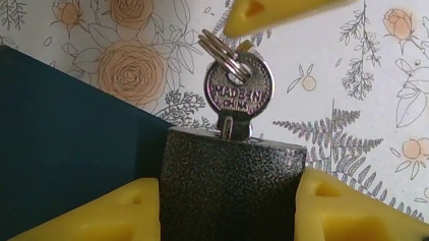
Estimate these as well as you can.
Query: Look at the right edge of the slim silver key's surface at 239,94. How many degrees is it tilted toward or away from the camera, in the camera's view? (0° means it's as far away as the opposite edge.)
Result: away from the camera by 3 degrees
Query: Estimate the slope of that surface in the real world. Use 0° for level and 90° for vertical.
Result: 5 degrees
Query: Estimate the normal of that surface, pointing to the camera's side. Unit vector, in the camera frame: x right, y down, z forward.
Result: (-0.01, 0.03, -1.00)
